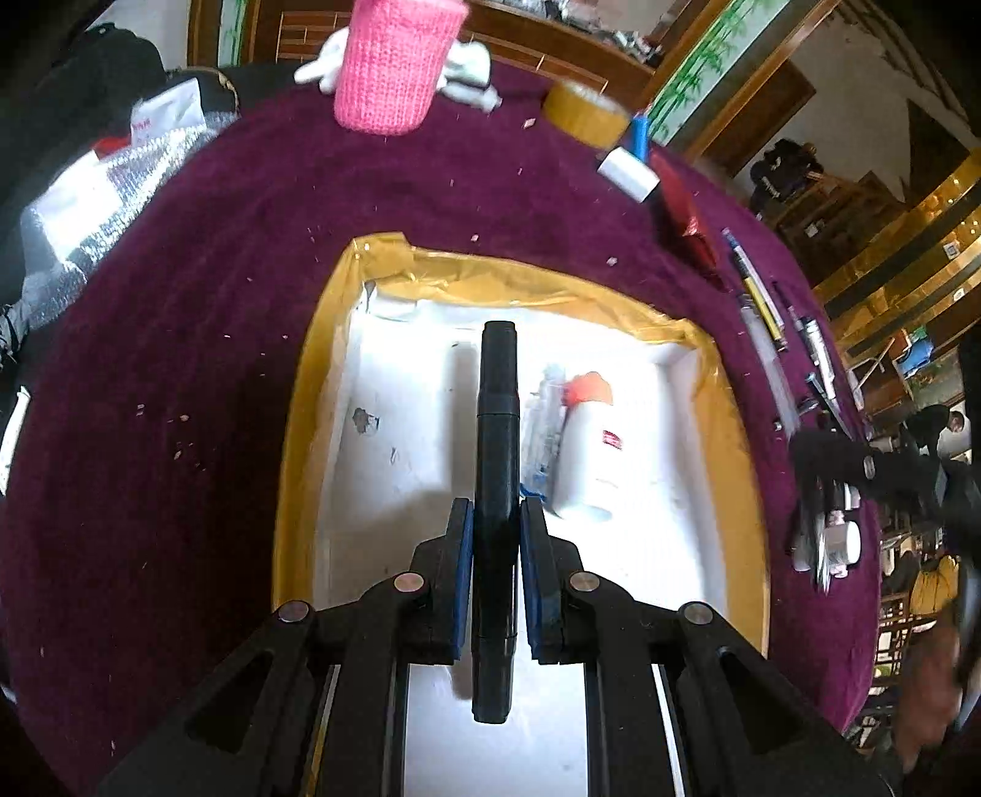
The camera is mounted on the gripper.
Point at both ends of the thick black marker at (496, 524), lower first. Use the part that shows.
(490, 723) and (500, 321)
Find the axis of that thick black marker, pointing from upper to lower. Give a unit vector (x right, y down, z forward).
x=-0.03, y=0.93, z=-0.36
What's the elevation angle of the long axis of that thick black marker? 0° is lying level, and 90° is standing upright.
4 degrees
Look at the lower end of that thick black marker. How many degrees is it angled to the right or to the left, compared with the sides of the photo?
Left by 2 degrees
